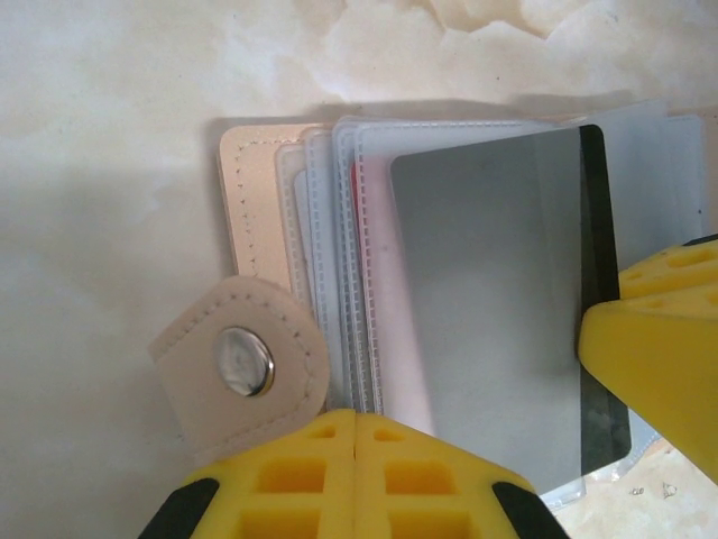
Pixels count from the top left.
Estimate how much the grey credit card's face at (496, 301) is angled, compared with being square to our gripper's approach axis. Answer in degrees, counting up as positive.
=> 21
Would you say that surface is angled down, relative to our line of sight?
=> yes
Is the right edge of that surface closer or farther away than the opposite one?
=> farther away
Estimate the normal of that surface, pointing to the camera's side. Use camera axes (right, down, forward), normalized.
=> (0.29, 0.08, -0.95)
